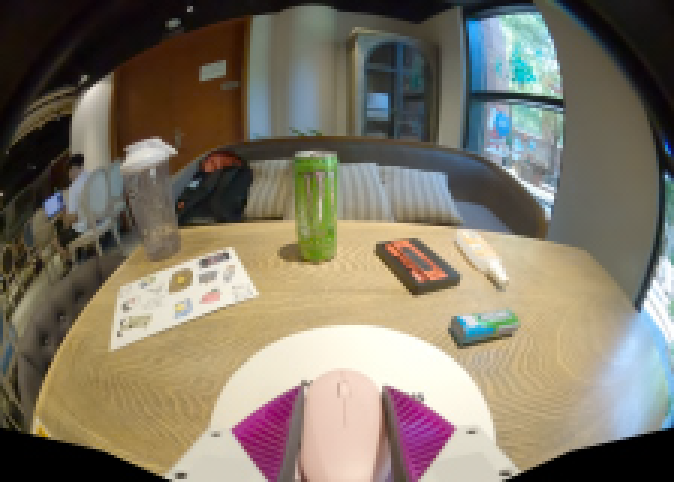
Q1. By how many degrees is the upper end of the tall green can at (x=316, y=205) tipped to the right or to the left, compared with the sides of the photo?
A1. 1° left.

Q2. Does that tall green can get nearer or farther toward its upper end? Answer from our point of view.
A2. Nearer.

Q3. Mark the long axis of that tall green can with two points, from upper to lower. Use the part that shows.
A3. (x=316, y=151) and (x=317, y=261)

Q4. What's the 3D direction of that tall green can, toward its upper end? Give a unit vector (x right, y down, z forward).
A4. (0.02, -0.90, -0.44)

